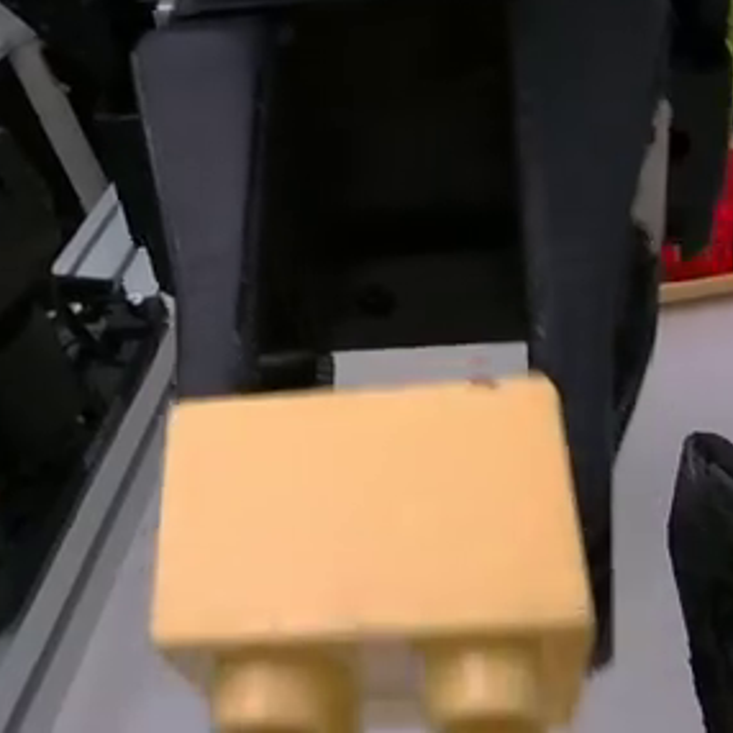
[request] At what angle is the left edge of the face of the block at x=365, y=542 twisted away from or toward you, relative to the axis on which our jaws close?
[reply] away by 8°
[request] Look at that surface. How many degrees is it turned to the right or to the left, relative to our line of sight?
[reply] left by 8°
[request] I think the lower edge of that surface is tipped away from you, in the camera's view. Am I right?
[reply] no
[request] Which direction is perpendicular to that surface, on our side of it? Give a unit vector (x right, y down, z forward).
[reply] x=-0.13, y=-0.41, z=-0.90
